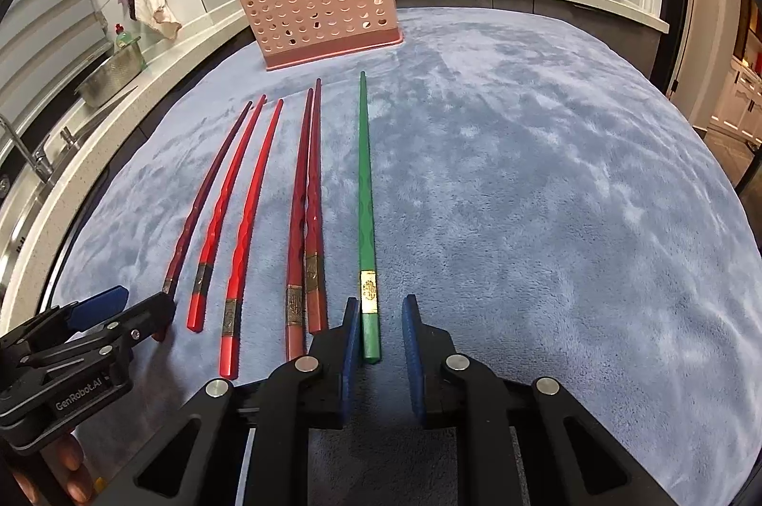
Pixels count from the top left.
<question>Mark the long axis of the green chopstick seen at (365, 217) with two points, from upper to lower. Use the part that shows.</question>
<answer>(363, 71) and (371, 363)</answer>
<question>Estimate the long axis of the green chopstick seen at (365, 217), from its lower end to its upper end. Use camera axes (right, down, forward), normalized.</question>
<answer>x=-0.05, y=-0.85, z=0.52</answer>
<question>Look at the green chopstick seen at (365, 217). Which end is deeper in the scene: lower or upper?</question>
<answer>The upper end.</answer>
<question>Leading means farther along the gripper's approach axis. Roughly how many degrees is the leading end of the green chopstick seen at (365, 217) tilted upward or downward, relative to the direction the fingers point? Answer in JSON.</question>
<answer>{"direction": "up", "degrees": 40}</answer>
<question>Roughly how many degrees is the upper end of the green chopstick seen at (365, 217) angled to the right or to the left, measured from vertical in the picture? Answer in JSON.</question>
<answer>{"direction": "left", "degrees": 2}</answer>
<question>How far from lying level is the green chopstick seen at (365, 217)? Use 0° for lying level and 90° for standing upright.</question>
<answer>0 deg.</answer>
